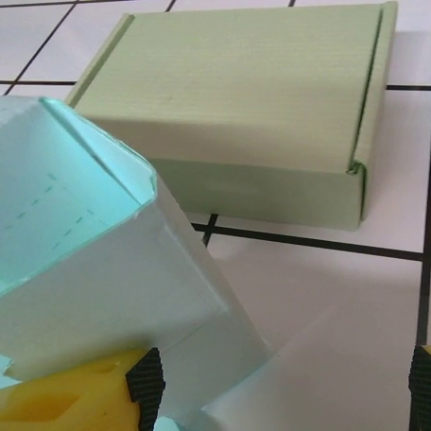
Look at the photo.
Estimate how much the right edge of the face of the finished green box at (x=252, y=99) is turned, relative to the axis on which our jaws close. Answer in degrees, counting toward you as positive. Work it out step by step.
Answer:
Normal (right, down, forward): (-0.33, -0.50, -0.80)
Line between the fingertips: (0.98, -0.02, -0.18)
Result: 10
